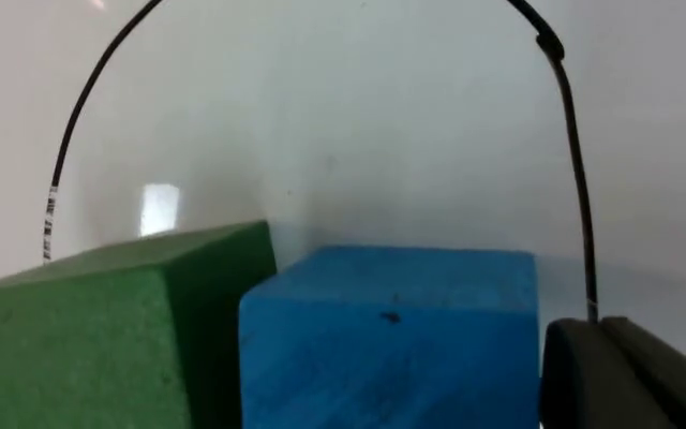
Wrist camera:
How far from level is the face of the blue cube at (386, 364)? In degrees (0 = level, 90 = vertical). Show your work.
Normal (right, down, forward): [-0.26, 0.07, -0.96]
Up: [-0.26, 0.11, -0.96]
Result: 2 degrees

